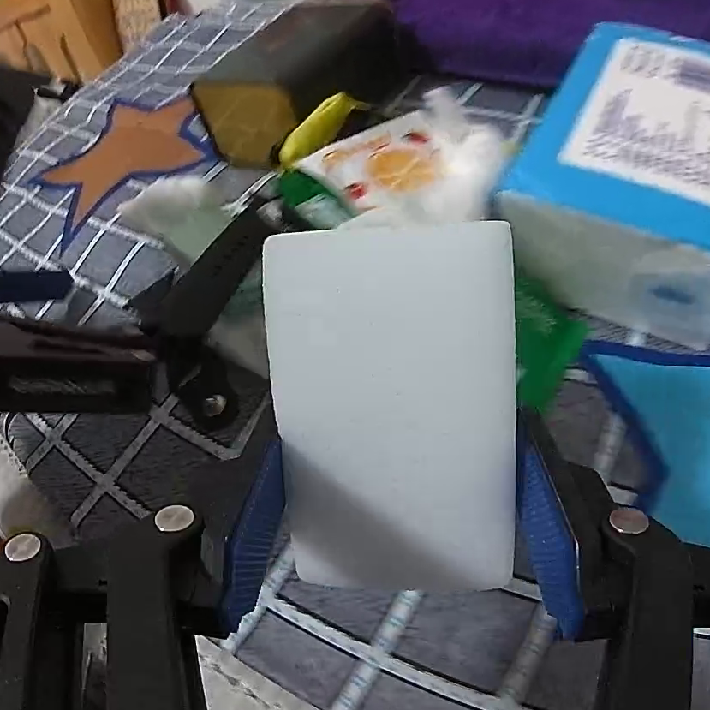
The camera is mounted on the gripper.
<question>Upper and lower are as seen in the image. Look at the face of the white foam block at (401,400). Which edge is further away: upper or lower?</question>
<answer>the lower edge</answer>
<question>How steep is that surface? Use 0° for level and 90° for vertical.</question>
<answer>36°</answer>
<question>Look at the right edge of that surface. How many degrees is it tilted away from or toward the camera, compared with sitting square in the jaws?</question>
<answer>toward the camera by 8°</answer>
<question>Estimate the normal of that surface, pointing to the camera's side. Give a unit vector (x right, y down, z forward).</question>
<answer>(-0.22, 0.08, -0.97)</answer>
